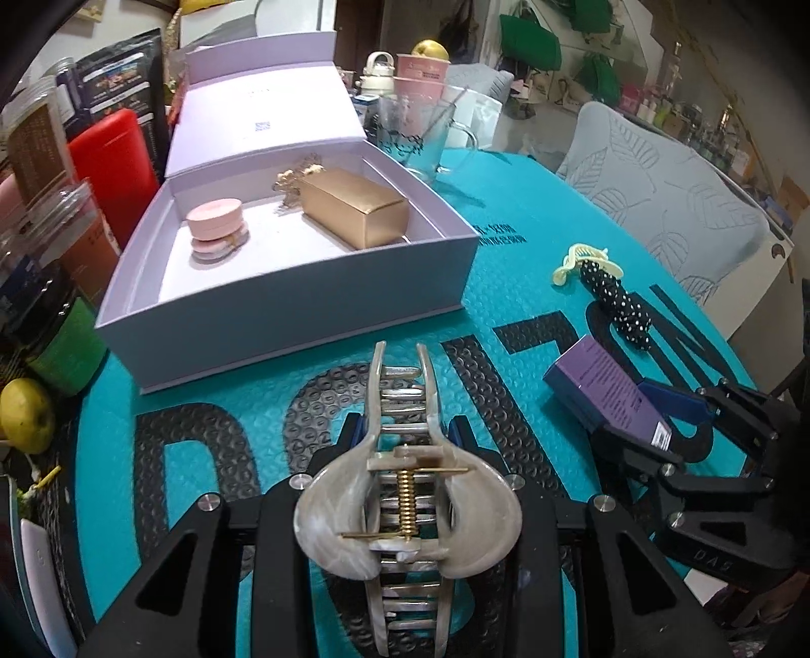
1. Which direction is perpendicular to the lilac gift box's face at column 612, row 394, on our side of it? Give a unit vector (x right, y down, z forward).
x=0.19, y=-0.67, z=-0.72
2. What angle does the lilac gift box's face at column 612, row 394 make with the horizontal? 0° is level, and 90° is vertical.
5 degrees
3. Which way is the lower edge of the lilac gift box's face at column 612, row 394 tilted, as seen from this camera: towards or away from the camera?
Towards the camera
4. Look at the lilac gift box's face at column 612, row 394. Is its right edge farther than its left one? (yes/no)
Yes
